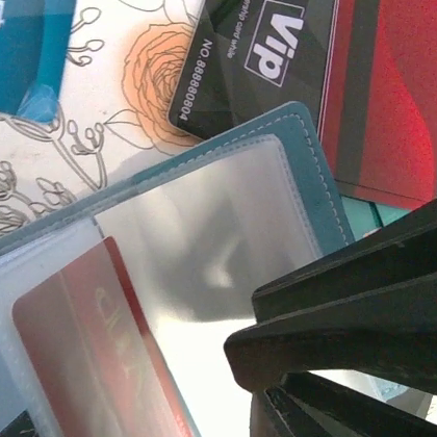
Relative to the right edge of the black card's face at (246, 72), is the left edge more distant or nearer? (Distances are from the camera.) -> nearer
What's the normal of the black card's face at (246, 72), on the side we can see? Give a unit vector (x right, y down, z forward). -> [0.46, -0.05, -0.89]
